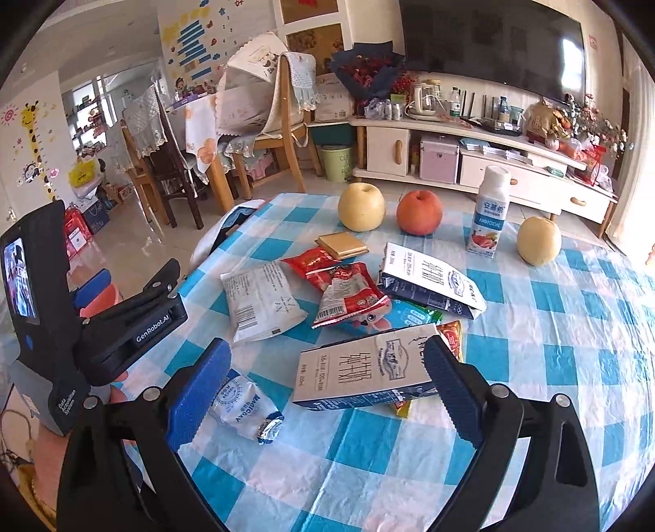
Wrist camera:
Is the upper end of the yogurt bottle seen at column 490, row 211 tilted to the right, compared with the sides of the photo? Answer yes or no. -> Yes.
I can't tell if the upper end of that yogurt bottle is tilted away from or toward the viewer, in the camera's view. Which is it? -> Toward the viewer.
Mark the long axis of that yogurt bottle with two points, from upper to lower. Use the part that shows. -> column 498, row 167 and column 479, row 255
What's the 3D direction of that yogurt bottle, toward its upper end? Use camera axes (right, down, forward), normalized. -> x=-0.08, y=-0.80, z=-0.60
